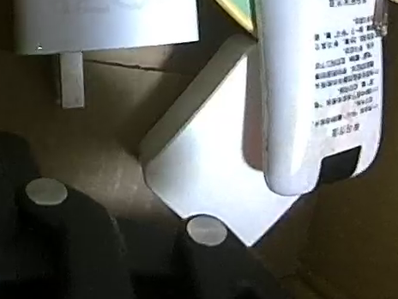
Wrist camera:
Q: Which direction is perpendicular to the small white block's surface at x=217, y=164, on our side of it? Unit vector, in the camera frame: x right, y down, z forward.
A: (0.20, 0.30, -0.93)
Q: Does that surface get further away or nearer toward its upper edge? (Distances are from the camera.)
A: Nearer
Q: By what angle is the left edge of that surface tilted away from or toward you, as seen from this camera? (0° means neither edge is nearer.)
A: 14° toward
